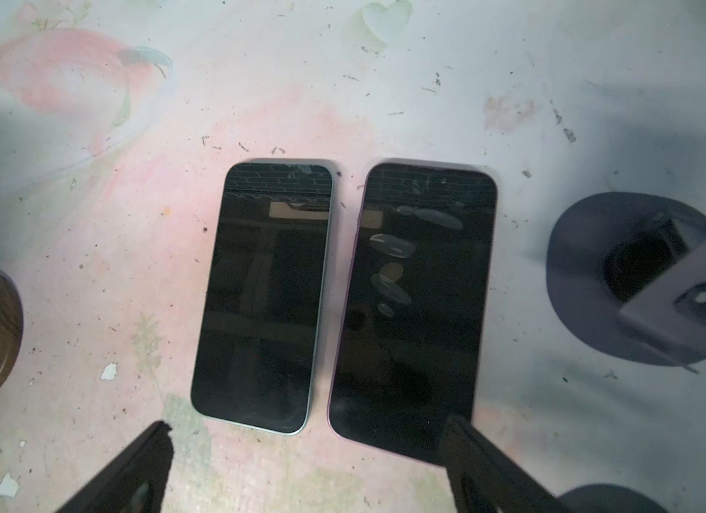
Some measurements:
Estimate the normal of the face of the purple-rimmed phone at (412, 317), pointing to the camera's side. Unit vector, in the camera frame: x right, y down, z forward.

(-0.01, -0.20, -0.98)

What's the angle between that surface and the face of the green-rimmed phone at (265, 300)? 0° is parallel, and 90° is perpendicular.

1°.

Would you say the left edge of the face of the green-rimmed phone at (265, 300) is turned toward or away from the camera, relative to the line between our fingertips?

Away from the camera.

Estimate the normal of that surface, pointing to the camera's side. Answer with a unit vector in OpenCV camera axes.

(0.00, -0.20, -0.98)

